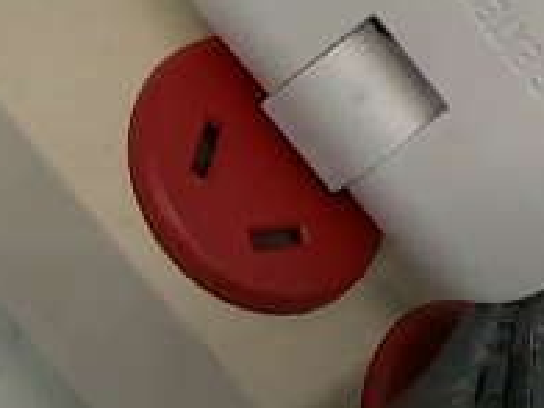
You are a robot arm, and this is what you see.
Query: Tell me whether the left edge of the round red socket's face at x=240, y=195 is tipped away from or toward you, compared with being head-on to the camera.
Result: toward me
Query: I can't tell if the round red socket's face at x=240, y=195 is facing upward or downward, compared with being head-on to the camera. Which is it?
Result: upward
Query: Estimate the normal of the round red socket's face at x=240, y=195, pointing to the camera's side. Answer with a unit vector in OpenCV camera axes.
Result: x=0.44, y=-0.28, z=-0.85
